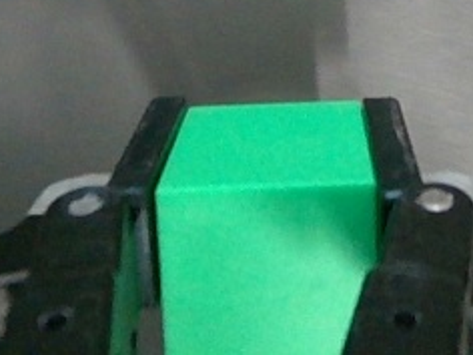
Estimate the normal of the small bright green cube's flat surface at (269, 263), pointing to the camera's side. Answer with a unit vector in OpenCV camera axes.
[-0.04, 0.45, -0.89]
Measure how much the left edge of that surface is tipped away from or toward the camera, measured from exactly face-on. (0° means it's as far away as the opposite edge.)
0°
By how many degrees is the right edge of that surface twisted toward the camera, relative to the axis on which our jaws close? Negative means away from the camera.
-4
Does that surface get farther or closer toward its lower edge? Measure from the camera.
farther
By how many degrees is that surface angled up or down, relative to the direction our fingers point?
1° down
